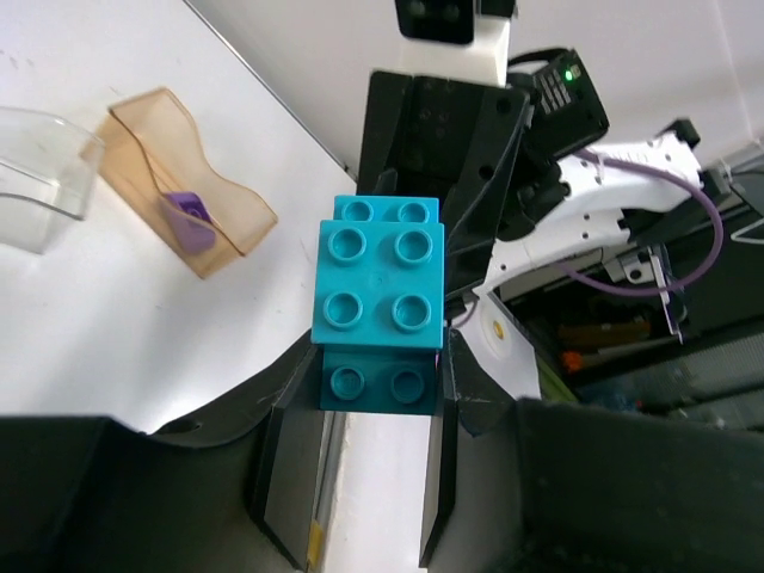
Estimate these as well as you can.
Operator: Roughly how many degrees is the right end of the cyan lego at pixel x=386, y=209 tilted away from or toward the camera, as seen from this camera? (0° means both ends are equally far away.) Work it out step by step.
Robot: Ends: right x=439, y=210; left x=333, y=208
Axis, left to right (right, down, forward): (1.00, 0.02, -0.04)
Result: 2 degrees toward
